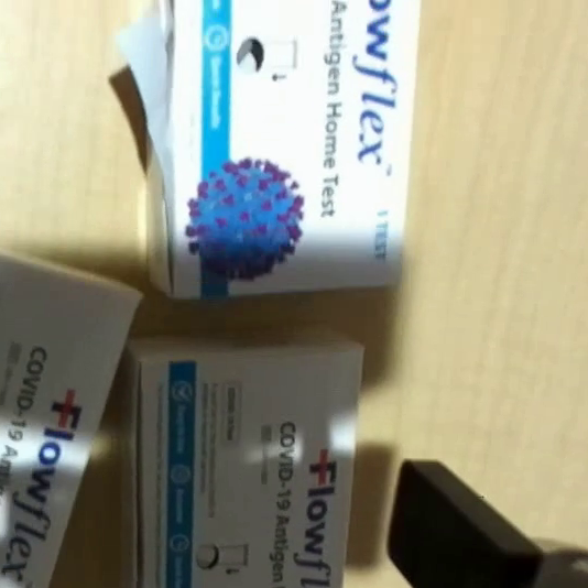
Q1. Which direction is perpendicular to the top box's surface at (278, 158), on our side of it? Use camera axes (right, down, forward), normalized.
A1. (0.36, 0.11, -0.93)

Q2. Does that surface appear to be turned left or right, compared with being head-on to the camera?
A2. Right.

